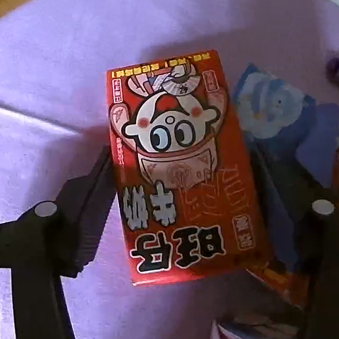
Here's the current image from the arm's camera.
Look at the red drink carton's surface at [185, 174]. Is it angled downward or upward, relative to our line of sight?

up

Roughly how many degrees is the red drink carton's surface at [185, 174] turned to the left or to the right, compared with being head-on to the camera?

4 degrees left

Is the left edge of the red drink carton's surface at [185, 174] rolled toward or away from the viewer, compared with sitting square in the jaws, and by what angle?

5 degrees away

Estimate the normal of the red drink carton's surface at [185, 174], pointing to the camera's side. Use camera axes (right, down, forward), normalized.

x=-0.11, y=-0.17, z=-0.98

